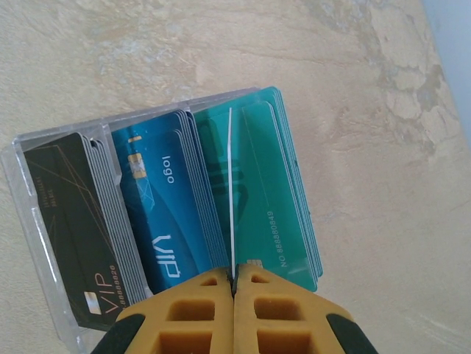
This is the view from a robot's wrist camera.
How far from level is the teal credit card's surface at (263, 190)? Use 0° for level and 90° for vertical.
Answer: 27 deg
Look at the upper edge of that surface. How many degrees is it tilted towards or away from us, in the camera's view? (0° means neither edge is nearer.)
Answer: 11 deg towards
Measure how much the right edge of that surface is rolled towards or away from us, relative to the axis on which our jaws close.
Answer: 4 deg towards
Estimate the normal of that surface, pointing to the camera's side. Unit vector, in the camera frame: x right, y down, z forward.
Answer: x=-0.07, y=0.14, z=-0.99
